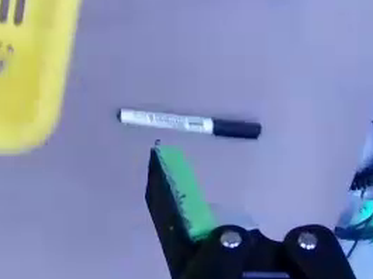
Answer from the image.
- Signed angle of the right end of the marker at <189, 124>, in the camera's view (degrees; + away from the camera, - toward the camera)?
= 11
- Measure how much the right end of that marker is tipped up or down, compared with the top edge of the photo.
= Down by 6°.
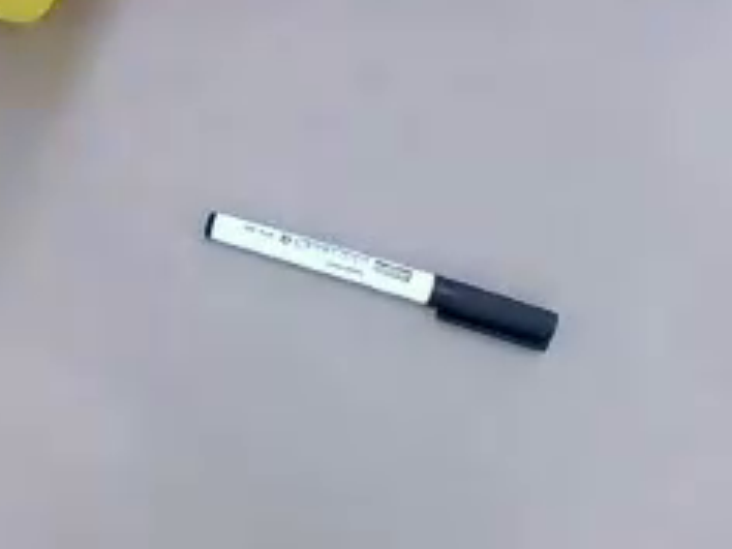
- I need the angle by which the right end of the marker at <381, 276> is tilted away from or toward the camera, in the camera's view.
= Away by 2°.
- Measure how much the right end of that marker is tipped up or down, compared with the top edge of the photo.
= Down by 18°.
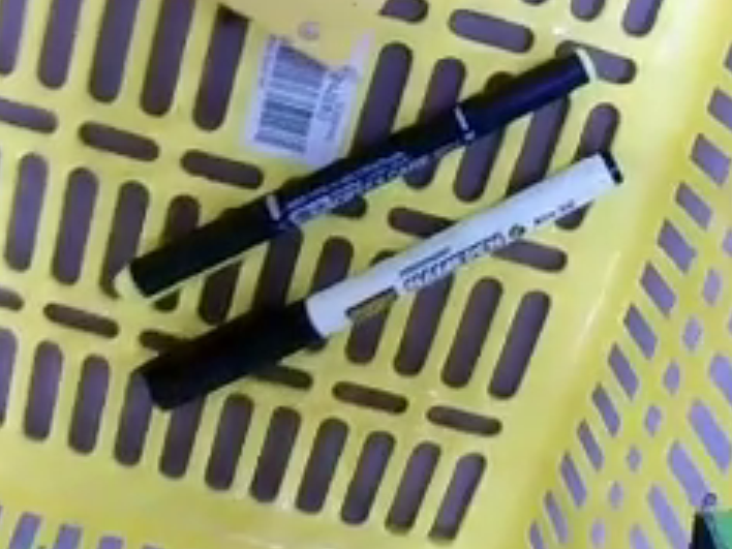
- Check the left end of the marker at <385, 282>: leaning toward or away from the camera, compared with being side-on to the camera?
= Away.
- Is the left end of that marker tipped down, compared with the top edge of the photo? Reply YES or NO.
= YES
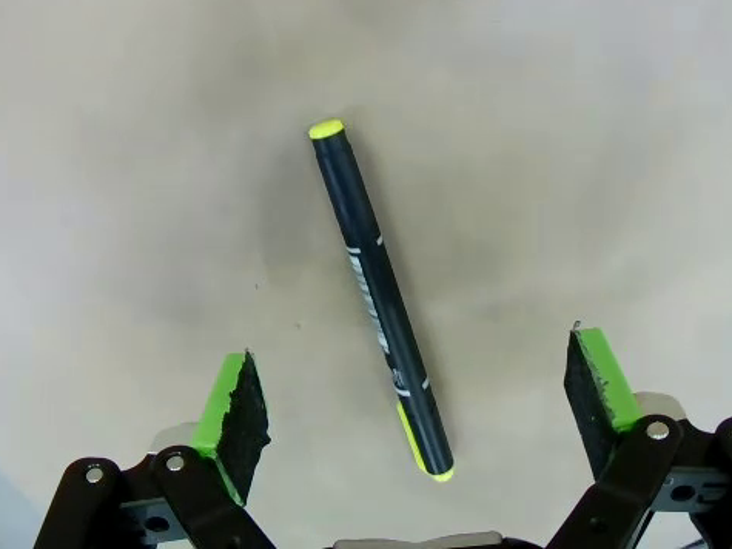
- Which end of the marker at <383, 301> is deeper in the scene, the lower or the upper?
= Lower.
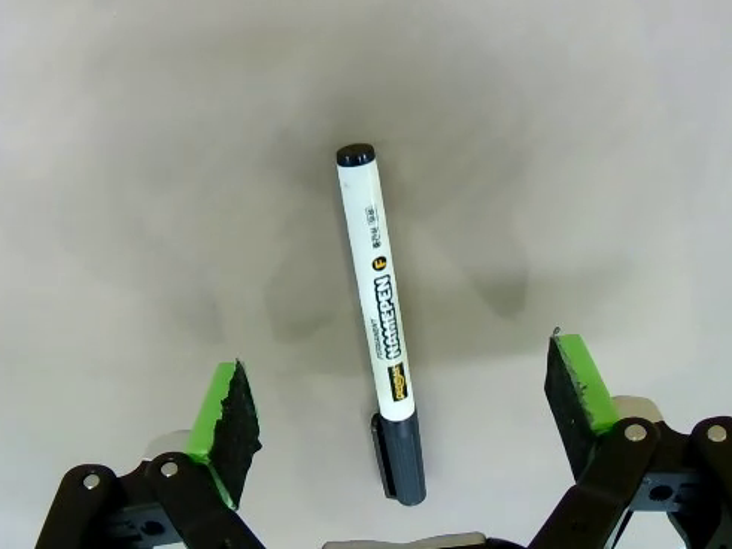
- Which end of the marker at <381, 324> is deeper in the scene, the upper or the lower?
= Lower.
